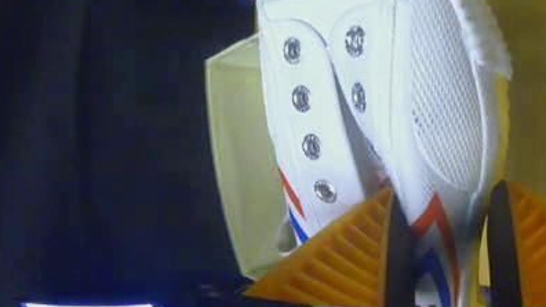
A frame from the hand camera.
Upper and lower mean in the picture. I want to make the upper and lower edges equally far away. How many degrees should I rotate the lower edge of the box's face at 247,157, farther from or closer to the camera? Turn it farther from the camera by 2°
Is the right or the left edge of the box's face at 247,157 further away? Right
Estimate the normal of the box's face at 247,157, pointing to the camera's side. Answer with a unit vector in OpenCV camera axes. (0.53, -0.04, -0.84)
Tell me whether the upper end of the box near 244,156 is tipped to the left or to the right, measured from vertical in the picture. Left
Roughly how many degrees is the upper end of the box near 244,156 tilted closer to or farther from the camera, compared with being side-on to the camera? Closer by 2°
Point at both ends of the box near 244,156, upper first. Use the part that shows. 231,35 and 272,275
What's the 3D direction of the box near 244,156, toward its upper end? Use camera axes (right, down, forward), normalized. (-0.12, -0.99, -0.02)
